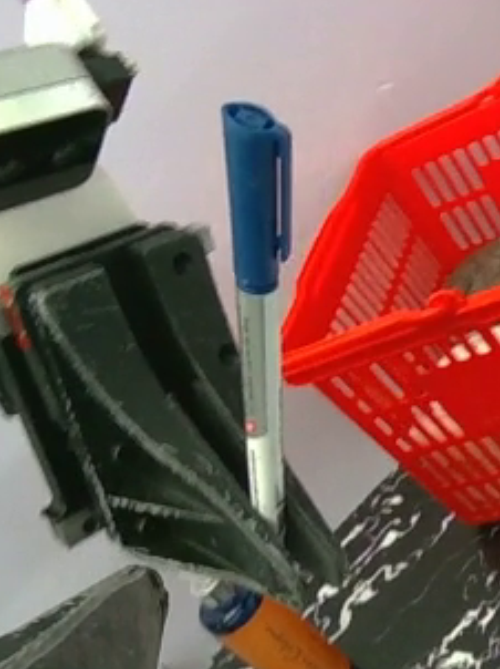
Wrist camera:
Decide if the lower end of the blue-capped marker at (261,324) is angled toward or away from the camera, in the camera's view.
Away
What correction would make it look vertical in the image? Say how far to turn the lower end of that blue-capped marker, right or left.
Turn it 2° left
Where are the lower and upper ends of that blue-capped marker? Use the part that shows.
(268,528) and (254,103)
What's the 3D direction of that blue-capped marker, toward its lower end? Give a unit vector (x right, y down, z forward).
(0.02, 0.80, 0.59)
